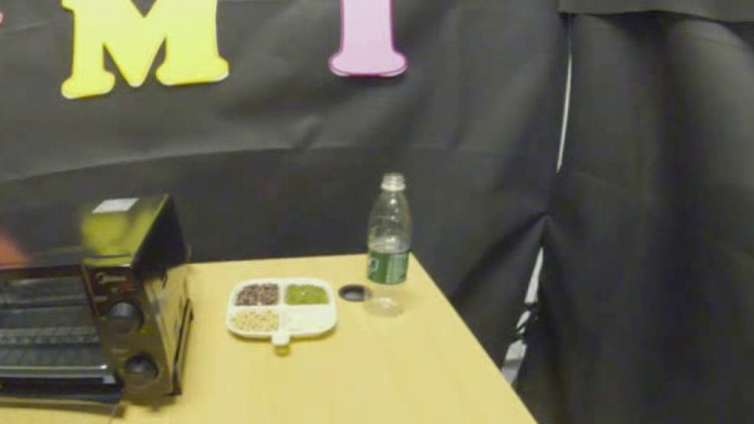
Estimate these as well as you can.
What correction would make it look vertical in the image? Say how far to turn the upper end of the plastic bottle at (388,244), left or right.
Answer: Turn it 5 deg left
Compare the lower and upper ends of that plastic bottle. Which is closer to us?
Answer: Upper
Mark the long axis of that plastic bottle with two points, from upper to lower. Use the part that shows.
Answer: (393,173) and (382,314)
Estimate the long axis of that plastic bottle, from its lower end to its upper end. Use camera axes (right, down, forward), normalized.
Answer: x=0.06, y=-0.99, z=-0.10
